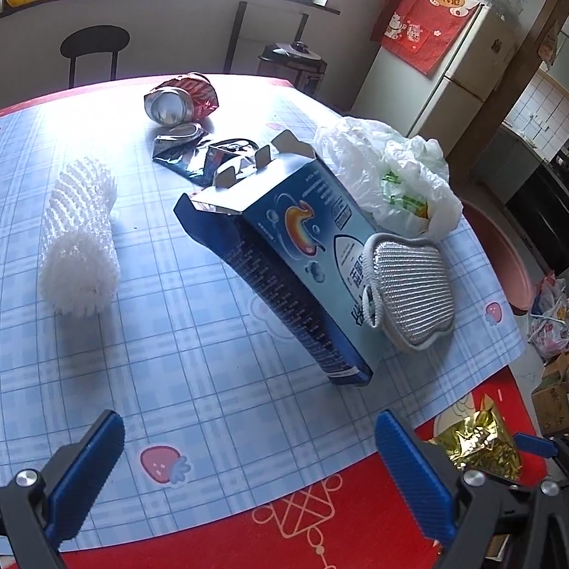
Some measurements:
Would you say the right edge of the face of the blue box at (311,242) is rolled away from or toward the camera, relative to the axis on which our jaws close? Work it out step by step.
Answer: Normal (right, down, forward): [0.62, -0.34, -0.71]
Line between the fingertips: [0.99, 0.02, 0.12]
Result: away
